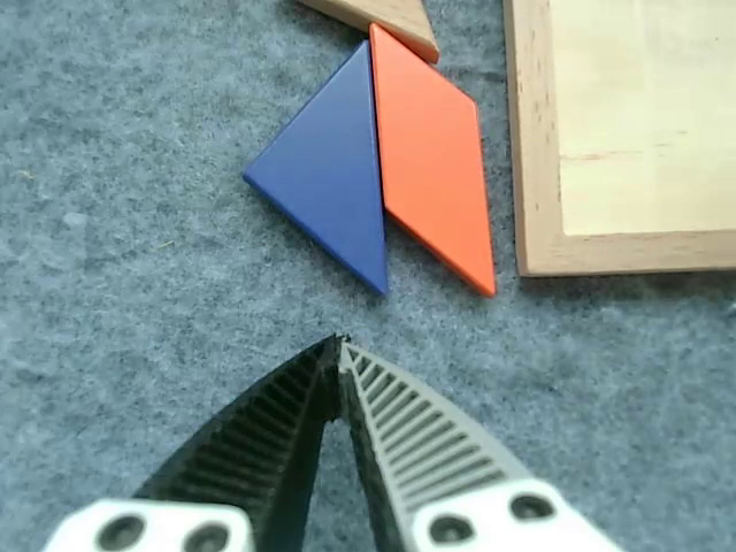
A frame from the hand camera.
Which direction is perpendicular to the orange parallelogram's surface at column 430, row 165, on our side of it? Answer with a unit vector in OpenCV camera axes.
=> (0.03, -0.09, -1.00)
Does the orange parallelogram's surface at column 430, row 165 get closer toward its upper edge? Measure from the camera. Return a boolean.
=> false
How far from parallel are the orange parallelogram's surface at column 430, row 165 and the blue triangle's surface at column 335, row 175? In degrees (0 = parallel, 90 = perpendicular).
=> 3 degrees
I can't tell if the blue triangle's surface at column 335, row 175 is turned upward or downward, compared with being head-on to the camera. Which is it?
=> up
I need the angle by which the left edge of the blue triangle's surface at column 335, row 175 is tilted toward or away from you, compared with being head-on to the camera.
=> 4 degrees away
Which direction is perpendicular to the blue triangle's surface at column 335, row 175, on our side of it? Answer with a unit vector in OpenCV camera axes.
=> (0.00, -0.12, -0.99)
